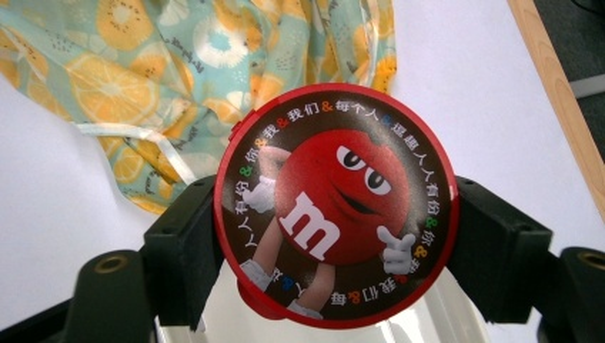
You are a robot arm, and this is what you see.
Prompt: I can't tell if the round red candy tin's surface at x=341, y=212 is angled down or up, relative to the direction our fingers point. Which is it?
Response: Up.

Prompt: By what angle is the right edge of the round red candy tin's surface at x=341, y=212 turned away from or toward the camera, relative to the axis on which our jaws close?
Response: 0 degrees.

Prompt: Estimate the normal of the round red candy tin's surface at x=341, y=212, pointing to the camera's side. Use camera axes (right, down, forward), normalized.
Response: x=0.01, y=-0.03, z=-1.00

